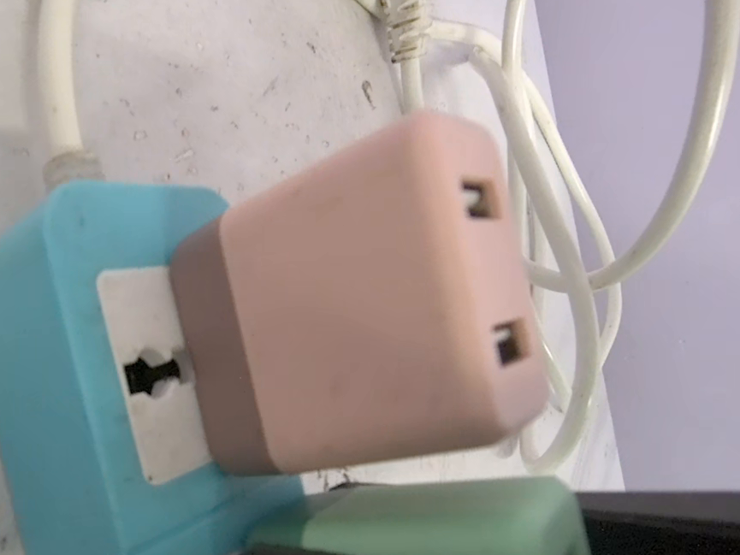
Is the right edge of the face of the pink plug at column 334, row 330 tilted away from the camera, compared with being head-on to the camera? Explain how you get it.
Normal (right, down, forward): (-0.38, 0.09, -0.92)
Result: No.
